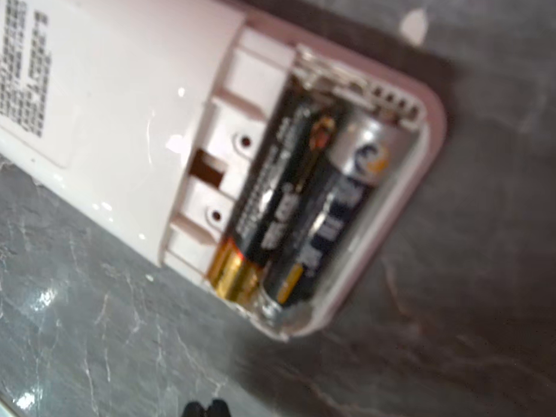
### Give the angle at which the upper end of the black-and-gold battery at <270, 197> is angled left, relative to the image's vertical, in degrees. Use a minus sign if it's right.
-25

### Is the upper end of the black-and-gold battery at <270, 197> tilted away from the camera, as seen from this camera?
No.

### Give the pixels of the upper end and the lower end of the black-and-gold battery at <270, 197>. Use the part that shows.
<319, 91> and <223, 298>

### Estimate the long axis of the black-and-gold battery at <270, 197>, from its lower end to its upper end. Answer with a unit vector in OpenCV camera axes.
(0.40, -0.80, -0.44)

